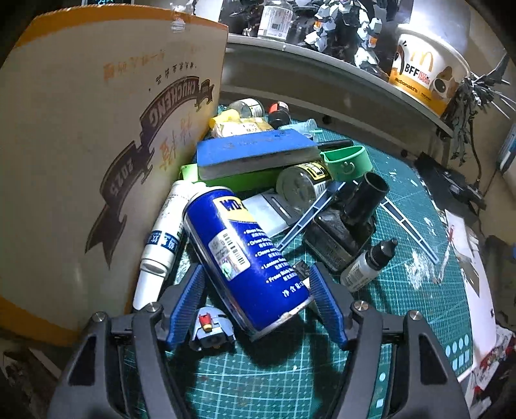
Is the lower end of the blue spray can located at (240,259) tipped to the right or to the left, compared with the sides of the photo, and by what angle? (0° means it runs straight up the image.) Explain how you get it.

Ends: lower (282,324); upper (200,191)
Result: 32 degrees right

